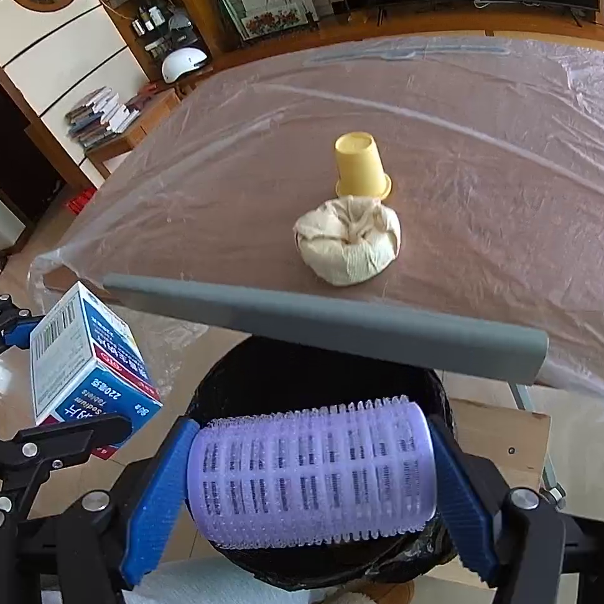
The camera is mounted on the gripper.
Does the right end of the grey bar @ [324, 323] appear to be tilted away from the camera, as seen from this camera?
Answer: no
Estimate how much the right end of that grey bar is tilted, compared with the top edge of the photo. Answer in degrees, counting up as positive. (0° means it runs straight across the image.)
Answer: -10
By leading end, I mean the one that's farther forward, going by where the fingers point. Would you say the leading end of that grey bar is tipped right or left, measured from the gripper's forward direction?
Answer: left
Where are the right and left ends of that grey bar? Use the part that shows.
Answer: [545, 362] and [102, 287]
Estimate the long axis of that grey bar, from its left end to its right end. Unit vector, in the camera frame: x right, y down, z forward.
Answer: x=0.88, y=0.13, z=-0.46
